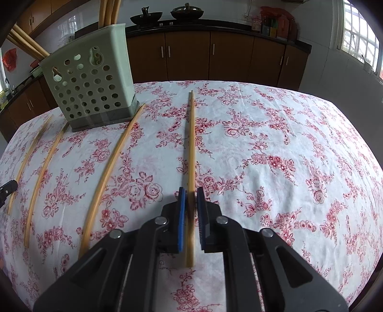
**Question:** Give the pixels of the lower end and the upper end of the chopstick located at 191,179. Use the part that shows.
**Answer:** 190,267 and 192,90

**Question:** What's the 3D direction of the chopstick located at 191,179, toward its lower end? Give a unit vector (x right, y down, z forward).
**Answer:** x=-0.01, y=0.76, z=-0.64

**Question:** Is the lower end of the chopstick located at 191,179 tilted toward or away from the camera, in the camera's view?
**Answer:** toward

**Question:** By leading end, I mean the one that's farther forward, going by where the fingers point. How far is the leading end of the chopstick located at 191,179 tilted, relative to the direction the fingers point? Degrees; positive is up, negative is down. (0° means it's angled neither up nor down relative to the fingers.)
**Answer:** 35

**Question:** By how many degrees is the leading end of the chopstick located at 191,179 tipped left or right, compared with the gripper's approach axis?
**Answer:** right by 1 degree

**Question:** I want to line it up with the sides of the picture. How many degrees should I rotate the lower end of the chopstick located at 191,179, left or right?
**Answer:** turn it right by 1 degree

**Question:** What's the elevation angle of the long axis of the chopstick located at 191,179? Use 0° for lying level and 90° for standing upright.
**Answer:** 0 degrees

